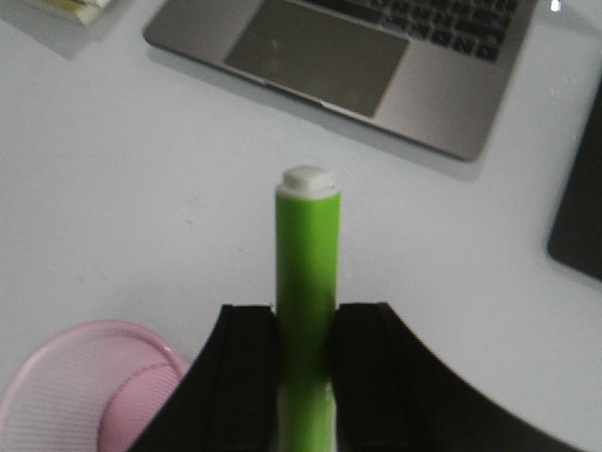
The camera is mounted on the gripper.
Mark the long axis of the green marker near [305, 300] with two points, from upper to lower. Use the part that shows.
[307, 167] and [303, 451]
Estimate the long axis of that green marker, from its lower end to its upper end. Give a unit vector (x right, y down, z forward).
[0.01, -0.93, -0.36]
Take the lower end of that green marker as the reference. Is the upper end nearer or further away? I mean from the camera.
Nearer
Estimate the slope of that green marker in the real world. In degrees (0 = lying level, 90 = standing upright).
45 deg
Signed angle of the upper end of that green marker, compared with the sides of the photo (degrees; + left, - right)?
-1
